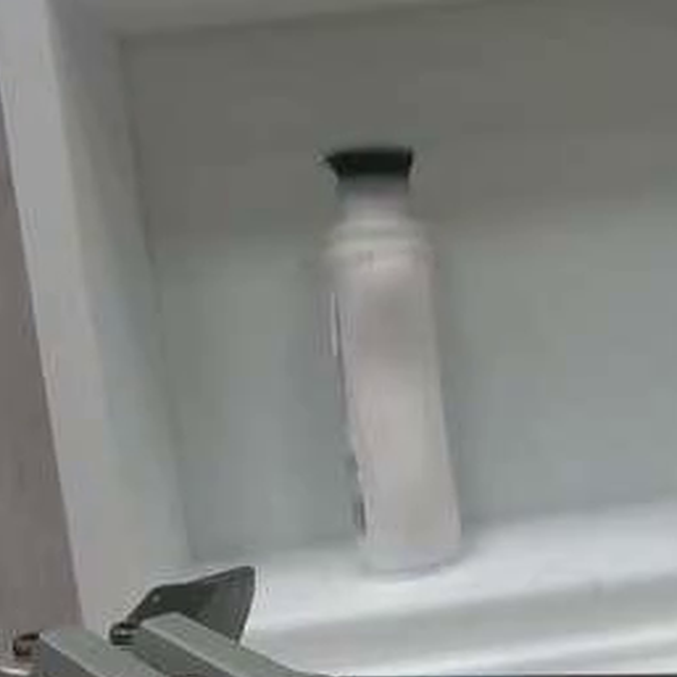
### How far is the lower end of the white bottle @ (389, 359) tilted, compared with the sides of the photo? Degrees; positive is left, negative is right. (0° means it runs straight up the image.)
-7

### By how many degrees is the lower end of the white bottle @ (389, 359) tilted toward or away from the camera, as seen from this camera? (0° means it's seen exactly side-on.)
Away by 6°.

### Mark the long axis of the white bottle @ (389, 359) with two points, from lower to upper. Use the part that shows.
(413, 569) and (364, 148)

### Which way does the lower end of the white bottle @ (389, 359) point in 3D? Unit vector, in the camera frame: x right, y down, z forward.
[0.12, 0.99, 0.07]

